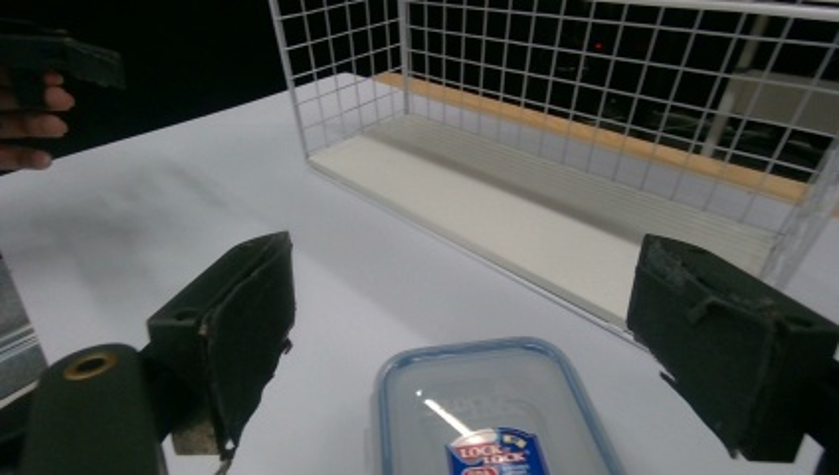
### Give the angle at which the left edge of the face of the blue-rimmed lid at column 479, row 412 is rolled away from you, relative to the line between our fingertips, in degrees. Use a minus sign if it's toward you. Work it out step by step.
Normal (right, down, forward): [-0.05, -0.80, -0.59]
Line between the fingertips: [1.00, 0.01, 0.01]
Result: 3

